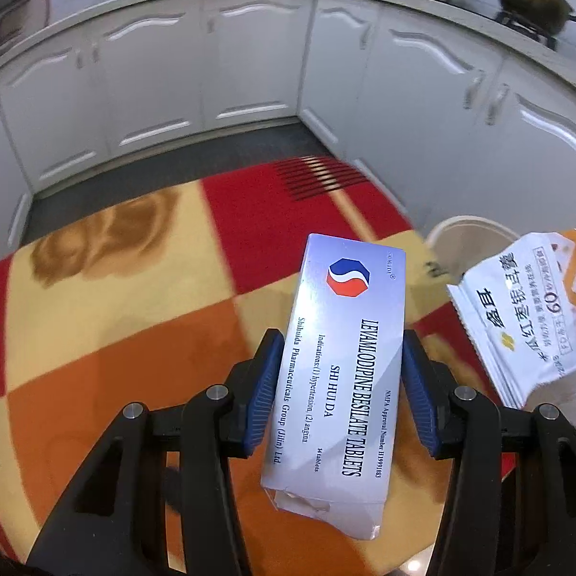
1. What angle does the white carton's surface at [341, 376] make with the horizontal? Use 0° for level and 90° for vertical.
11°
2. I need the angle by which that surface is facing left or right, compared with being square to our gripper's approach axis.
right by 4°
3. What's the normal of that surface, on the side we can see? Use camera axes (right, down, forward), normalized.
(-0.09, -0.40, -0.91)
